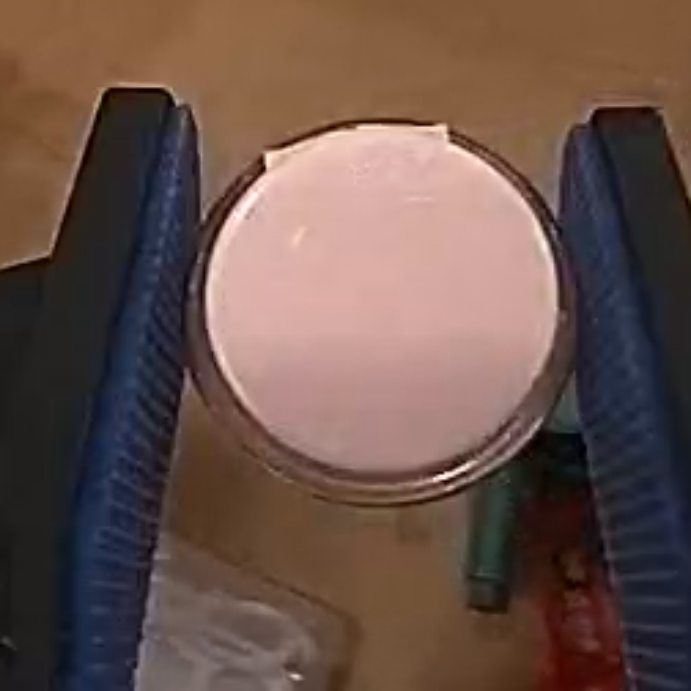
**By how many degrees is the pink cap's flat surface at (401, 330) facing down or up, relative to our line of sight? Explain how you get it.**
Normal (right, down, forward): x=-0.02, y=-0.06, z=-1.00
Result: up by 4 deg

